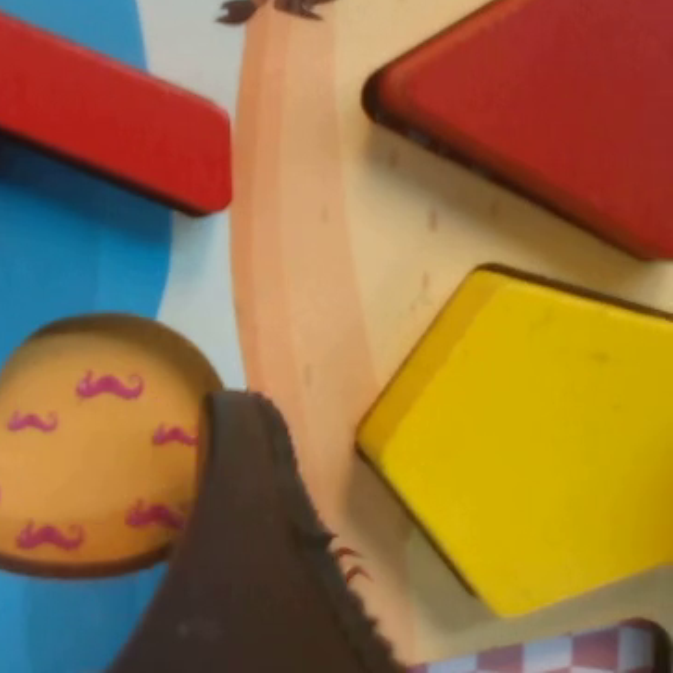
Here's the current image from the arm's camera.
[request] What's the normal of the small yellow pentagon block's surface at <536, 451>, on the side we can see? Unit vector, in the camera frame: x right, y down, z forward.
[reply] x=0.17, y=0.20, z=-0.96
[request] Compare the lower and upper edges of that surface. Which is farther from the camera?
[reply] the lower edge
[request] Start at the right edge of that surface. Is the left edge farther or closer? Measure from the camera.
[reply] closer
